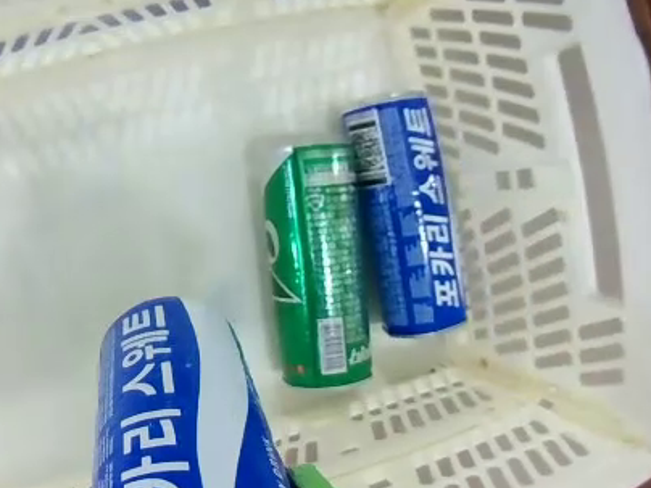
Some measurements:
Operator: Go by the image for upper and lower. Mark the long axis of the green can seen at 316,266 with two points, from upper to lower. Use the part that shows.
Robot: 303,146 and 325,386
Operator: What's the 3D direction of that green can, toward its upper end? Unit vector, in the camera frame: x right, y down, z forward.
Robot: x=-0.09, y=-0.99, z=-0.09
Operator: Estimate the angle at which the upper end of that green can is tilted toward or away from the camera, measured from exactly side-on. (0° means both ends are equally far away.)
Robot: toward by 7°
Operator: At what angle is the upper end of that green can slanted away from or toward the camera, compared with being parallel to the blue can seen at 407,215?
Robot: 0°
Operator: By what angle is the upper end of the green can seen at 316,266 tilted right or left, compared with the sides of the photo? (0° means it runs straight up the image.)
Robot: left by 5°
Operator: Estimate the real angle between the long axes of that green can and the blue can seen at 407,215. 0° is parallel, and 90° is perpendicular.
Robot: 6°
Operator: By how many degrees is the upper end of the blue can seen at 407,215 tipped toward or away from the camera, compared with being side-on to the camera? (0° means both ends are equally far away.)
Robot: toward by 4°
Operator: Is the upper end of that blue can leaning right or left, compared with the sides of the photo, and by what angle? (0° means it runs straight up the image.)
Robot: left by 11°
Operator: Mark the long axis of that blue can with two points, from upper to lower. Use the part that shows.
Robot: 381,97 and 426,334
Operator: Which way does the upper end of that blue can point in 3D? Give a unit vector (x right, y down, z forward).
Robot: x=-0.19, y=-0.98, z=-0.09
